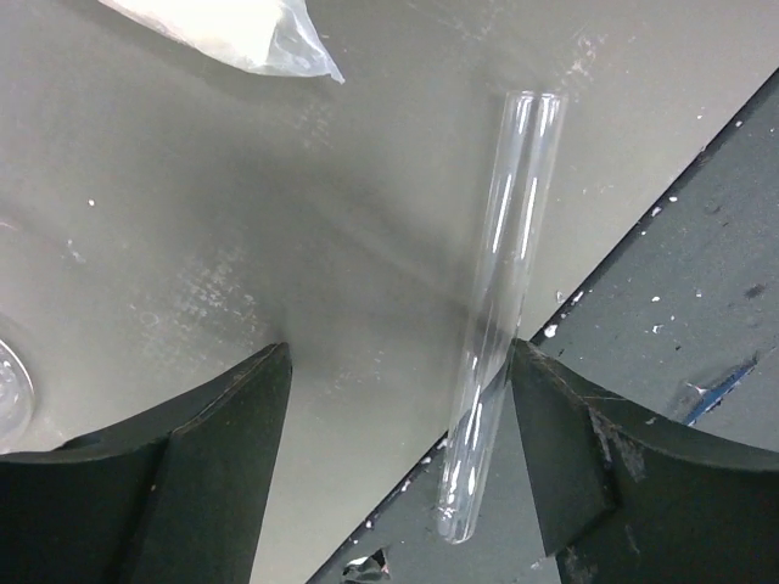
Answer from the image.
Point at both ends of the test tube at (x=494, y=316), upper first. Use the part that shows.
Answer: (x=535, y=92) and (x=450, y=542)
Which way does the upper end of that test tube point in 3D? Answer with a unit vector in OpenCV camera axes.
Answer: (0.10, -0.93, -0.35)
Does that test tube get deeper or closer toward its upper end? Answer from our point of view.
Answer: closer
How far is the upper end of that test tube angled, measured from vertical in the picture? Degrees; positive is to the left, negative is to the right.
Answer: -11
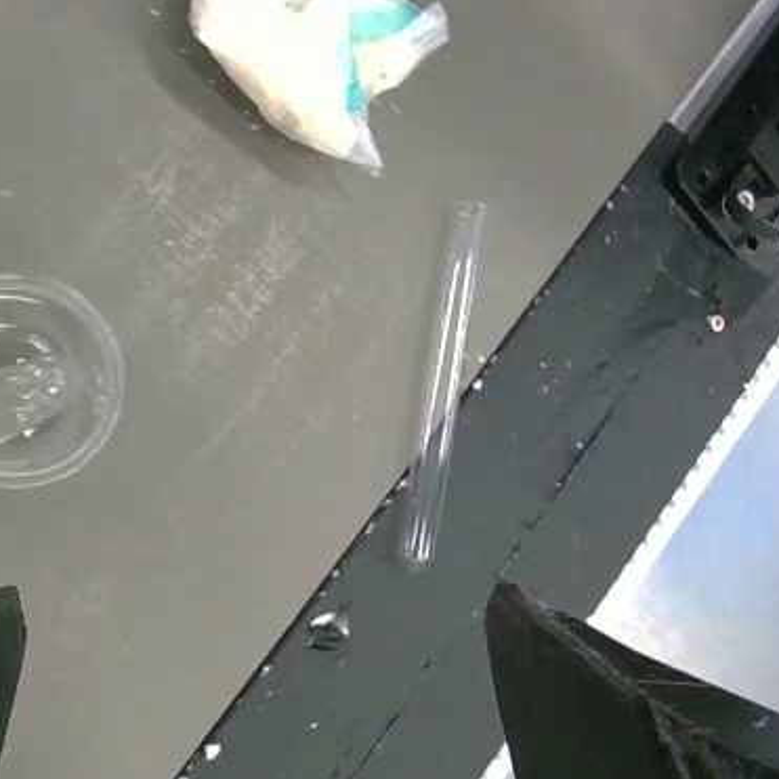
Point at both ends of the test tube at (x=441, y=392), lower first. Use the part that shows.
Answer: (x=412, y=570) and (x=470, y=202)
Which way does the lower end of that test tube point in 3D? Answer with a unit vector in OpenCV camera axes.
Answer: (-0.14, 0.98, -0.11)
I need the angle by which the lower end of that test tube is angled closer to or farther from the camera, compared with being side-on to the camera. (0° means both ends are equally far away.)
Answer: 7° closer
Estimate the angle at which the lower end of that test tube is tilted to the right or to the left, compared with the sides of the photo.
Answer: 9° left
